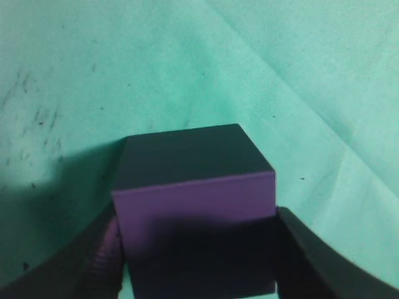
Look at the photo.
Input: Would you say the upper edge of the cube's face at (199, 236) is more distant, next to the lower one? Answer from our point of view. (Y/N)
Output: N
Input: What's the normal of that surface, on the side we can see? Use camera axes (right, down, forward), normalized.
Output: [0.10, 0.36, -0.93]
